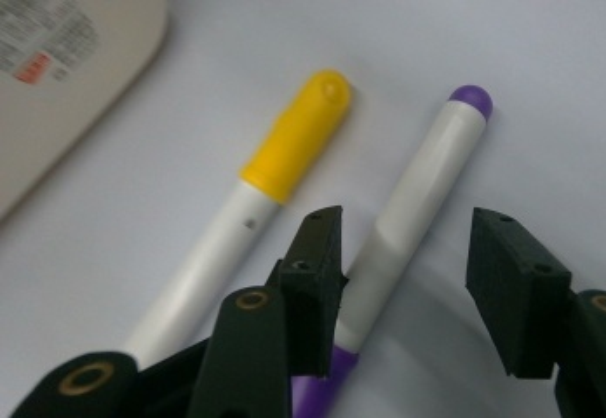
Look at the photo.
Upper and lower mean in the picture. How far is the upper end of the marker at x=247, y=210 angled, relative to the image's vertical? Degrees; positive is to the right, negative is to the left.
35

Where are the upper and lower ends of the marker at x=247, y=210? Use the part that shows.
x=342, y=75 and x=139, y=367

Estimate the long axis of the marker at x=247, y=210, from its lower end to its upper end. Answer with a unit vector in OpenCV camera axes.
x=0.55, y=-0.83, z=0.05

